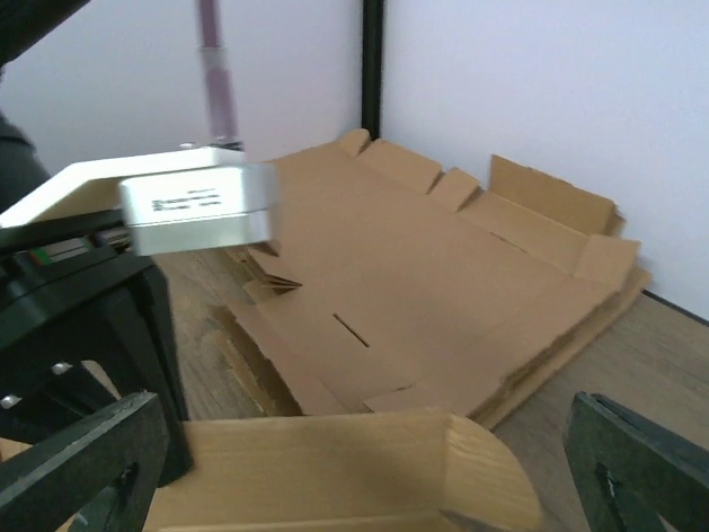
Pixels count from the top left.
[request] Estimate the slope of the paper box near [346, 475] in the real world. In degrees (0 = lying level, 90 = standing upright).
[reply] 0°
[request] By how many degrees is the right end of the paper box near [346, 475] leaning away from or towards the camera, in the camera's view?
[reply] away by 1°
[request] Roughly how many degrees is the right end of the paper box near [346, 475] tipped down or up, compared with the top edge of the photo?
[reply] up by 2°
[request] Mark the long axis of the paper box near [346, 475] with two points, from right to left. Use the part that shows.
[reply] [533, 468] and [154, 480]
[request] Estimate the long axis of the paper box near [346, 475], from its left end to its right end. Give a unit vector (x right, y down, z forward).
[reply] [1.00, -0.01, 0.04]
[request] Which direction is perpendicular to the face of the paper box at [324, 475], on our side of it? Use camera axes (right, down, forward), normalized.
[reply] [0.06, 0.21, -0.97]
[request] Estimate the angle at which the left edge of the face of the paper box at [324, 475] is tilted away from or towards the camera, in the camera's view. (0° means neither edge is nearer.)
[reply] 0°
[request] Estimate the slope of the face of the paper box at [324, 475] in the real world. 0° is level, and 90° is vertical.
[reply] 63°
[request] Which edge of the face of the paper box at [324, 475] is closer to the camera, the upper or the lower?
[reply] upper
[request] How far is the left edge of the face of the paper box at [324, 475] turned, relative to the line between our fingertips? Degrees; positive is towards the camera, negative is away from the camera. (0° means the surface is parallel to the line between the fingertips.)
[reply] 5
